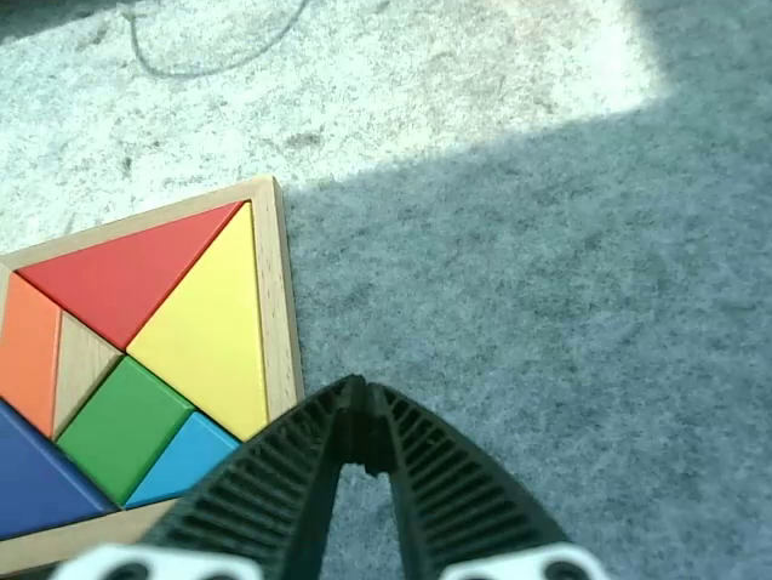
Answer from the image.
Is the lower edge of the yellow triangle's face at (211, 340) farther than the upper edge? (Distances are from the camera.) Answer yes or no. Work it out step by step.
Normal (right, down, forward): x=-0.23, y=-0.42, z=-0.88
Result: no

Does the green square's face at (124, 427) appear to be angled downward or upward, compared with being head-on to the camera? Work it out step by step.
Normal (right, down, forward): x=-0.24, y=-0.40, z=-0.89
Result: up

